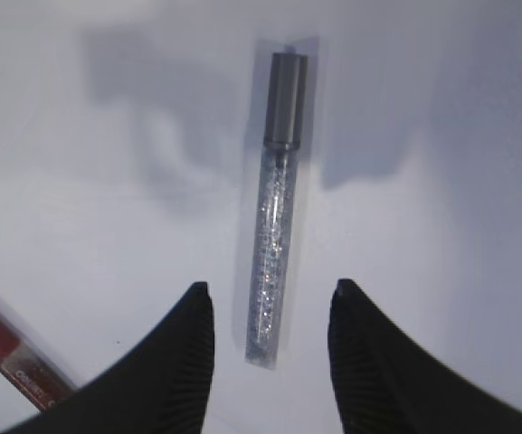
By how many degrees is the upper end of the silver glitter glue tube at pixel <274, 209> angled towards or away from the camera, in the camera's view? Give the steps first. Ends: upper <289, 53>; lower <258, 367>
Axis, lower to upper (right, down, forward): [0.08, -0.90, -0.43]
Result: 27° towards
